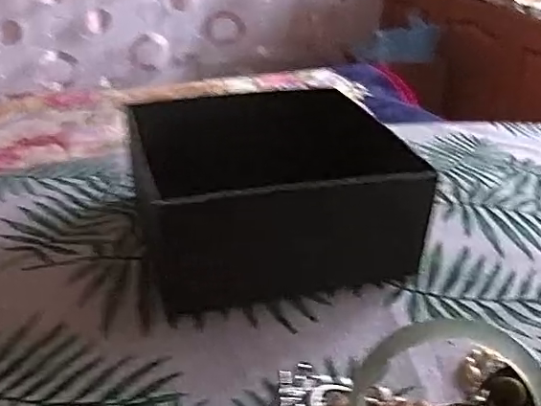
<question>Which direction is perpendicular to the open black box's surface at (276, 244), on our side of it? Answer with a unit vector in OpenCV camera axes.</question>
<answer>[0.30, 0.48, -0.82]</answer>
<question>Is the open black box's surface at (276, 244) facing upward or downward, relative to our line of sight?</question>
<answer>Downward.</answer>
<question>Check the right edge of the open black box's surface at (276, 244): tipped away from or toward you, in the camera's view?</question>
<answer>Away from me.</answer>
